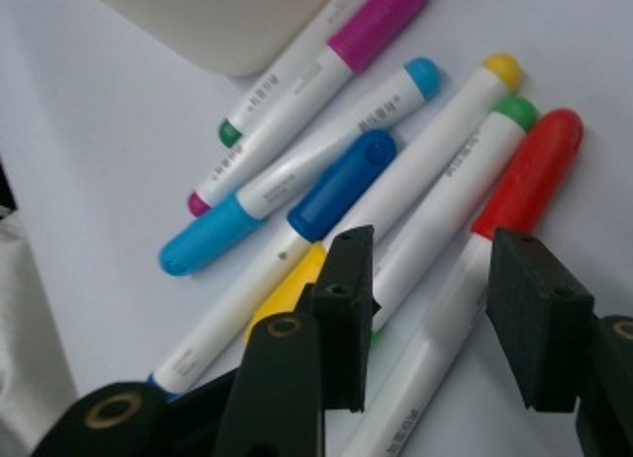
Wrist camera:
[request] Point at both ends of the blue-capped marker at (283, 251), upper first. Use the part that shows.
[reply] (386, 132) and (164, 391)
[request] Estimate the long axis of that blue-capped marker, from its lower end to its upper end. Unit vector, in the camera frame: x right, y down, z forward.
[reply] [0.63, -0.73, -0.26]
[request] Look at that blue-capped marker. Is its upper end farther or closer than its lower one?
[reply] Closer
